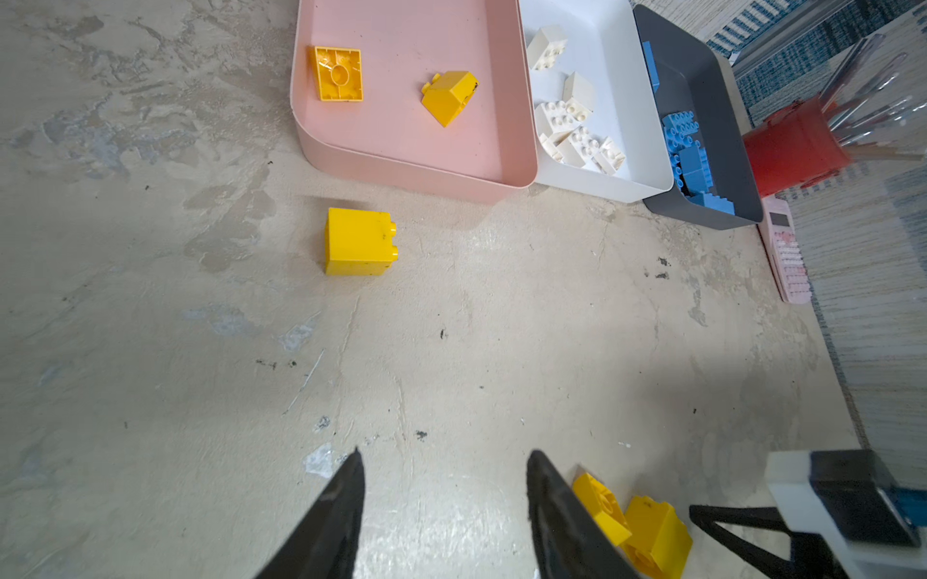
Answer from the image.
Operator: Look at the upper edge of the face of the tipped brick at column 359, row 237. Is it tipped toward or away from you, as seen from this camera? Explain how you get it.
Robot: Normal (right, down, forward): (0.45, -0.23, -0.86)
Result: Away from me.
